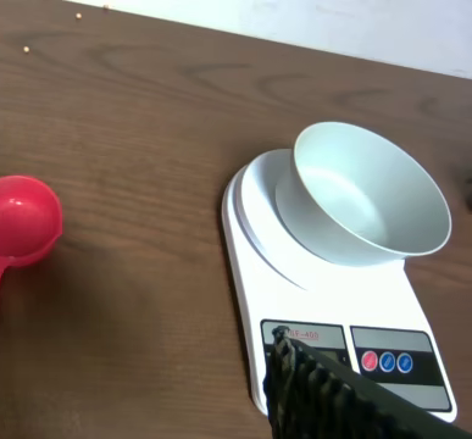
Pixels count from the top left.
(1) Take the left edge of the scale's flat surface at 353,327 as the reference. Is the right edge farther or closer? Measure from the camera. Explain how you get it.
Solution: Normal (right, down, forward): x=0.48, y=-0.43, z=-0.76
Result: farther
